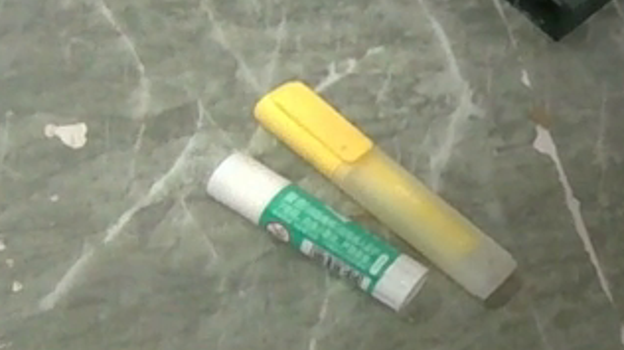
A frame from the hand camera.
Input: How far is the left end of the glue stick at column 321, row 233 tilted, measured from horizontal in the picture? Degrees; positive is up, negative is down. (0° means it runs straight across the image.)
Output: 33
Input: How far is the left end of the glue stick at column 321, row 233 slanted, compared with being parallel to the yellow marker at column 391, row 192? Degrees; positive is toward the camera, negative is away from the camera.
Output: 0
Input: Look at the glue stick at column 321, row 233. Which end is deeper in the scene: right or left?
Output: The left end
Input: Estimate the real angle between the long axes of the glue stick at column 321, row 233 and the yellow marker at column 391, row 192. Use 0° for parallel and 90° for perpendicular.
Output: 6°
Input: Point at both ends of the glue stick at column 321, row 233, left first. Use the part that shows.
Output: column 218, row 167 and column 415, row 294
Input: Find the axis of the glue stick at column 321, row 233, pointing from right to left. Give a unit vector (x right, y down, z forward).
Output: [-0.78, -0.56, 0.28]
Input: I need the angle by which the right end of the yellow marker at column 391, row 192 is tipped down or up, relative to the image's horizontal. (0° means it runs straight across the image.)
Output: 40° down
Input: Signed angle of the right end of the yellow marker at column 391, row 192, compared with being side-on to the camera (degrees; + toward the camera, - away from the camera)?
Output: 12
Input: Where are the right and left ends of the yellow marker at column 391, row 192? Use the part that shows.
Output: column 502, row 283 and column 269, row 91
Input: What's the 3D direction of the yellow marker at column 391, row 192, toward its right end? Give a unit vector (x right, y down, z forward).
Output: [0.71, 0.65, -0.28]
